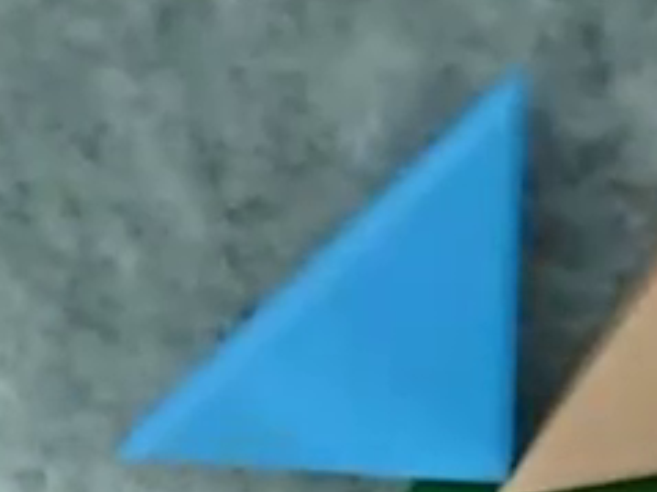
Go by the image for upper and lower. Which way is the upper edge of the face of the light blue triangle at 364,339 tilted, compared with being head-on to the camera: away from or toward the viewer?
toward
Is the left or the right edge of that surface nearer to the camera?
right
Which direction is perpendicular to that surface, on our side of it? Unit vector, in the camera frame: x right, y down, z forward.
[-0.19, 0.25, -0.95]
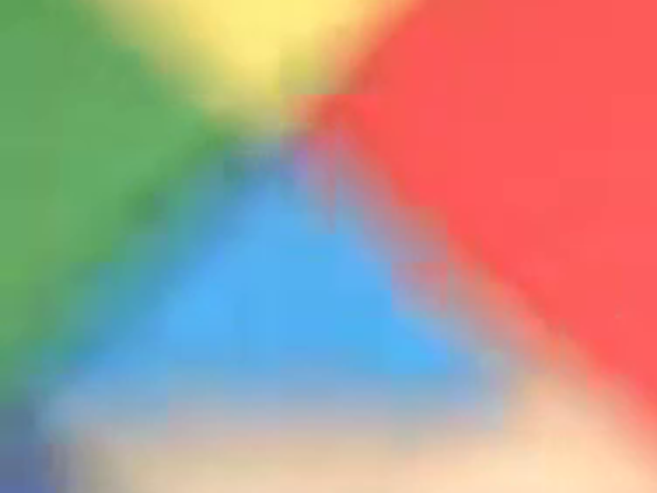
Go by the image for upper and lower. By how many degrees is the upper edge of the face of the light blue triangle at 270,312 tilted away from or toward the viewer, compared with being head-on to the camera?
0 degrees
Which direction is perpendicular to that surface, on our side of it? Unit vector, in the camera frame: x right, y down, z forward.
[0.13, -0.04, -0.99]
